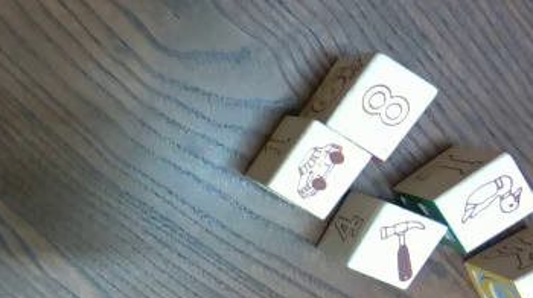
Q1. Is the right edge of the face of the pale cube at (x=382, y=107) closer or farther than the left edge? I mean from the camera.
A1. farther

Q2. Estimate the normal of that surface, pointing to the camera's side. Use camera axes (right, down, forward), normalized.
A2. x=0.36, y=0.08, z=-0.93

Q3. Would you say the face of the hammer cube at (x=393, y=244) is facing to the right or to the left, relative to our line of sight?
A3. right

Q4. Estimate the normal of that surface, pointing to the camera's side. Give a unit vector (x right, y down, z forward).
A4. x=0.33, y=0.10, z=-0.94

